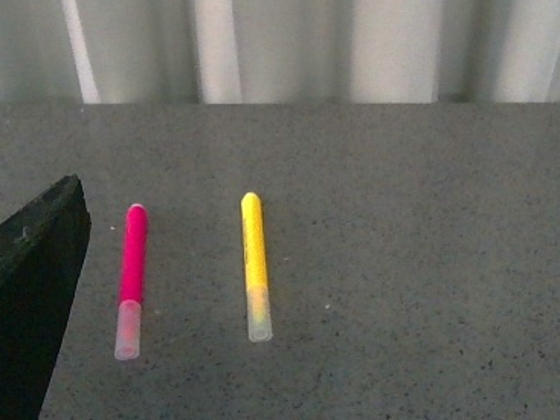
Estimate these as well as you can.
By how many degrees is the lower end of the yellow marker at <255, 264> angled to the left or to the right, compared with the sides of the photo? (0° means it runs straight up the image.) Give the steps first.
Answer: Ends: lower <260, 341>; upper <250, 192>
Result: to the right by 4°
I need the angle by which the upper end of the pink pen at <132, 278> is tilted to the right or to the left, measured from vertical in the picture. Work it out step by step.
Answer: Ends: upper <138, 203>; lower <126, 359>
Result: to the right by 4°
